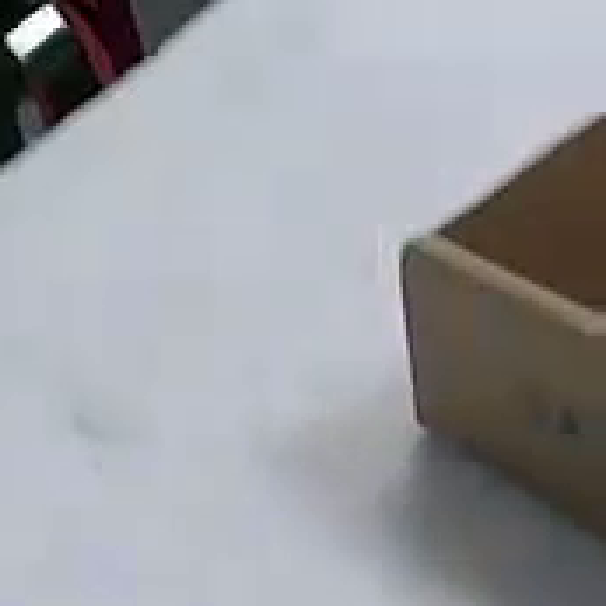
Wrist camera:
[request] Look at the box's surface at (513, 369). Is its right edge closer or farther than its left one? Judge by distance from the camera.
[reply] closer
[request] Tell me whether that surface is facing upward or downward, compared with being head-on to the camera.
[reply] downward
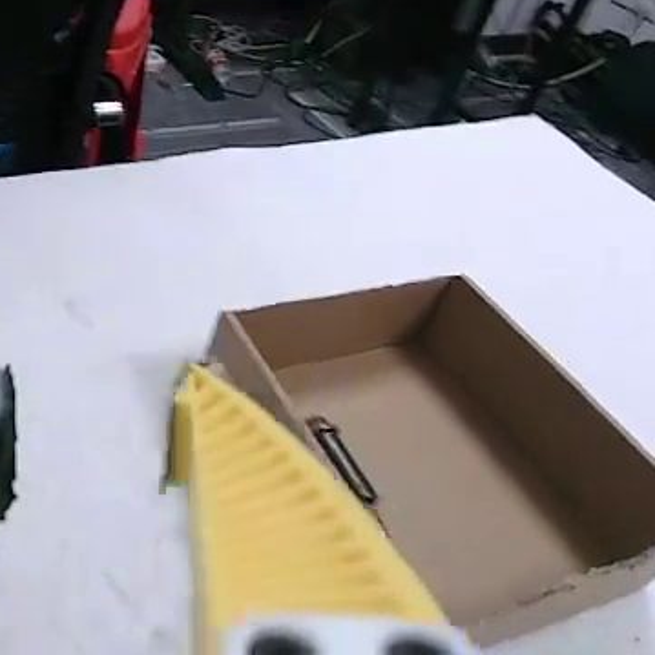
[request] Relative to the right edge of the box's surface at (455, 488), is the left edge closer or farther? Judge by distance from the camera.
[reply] closer
